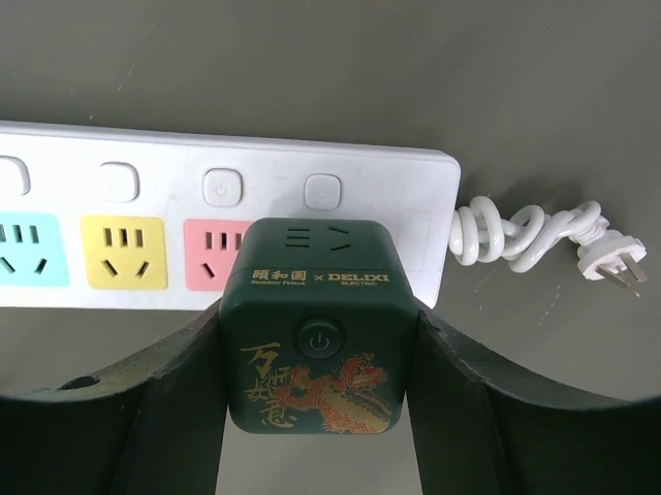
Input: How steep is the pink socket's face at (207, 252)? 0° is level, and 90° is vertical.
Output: 3°
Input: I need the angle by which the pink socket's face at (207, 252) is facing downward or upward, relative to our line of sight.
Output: down by 20°
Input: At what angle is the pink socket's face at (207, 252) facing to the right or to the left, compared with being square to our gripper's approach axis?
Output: right by 9°
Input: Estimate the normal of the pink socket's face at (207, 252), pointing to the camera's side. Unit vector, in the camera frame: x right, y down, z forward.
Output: [0.15, 0.33, -0.93]
